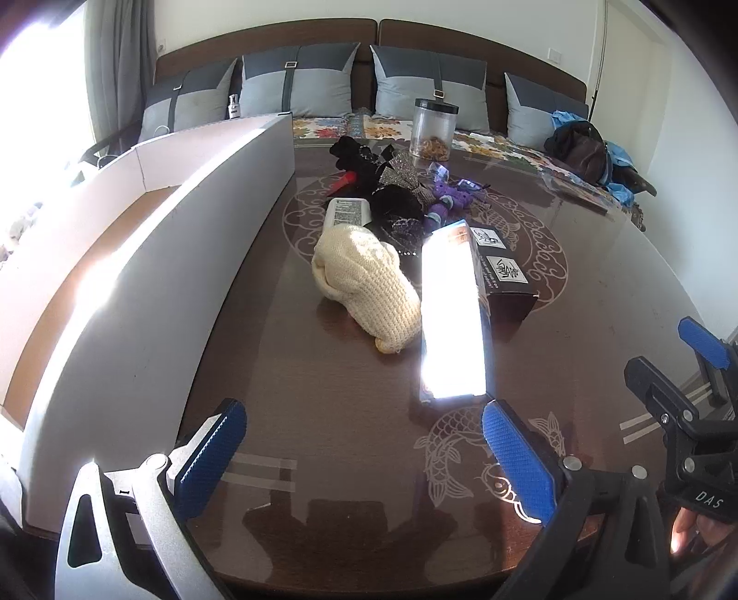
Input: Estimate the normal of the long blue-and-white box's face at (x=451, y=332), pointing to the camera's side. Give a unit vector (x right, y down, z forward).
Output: (-0.63, -0.50, -0.59)
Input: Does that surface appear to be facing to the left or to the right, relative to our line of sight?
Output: Left.
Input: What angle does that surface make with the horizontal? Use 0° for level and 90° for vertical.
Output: 43°.
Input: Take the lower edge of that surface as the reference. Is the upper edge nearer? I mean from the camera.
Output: No.
